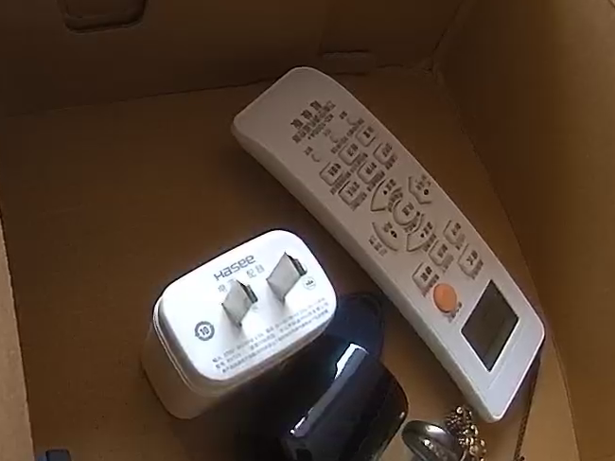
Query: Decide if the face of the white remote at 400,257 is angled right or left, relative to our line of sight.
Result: right
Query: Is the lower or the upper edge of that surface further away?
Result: upper
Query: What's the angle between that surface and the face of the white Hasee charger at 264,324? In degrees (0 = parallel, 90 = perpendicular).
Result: 5°
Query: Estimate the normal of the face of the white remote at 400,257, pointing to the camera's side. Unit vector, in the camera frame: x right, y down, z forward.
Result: [0.40, -0.37, -0.84]
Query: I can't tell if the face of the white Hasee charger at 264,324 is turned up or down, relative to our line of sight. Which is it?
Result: up
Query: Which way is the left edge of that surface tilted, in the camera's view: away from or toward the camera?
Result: toward
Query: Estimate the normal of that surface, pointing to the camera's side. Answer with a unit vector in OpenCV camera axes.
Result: [0.33, -0.43, -0.84]
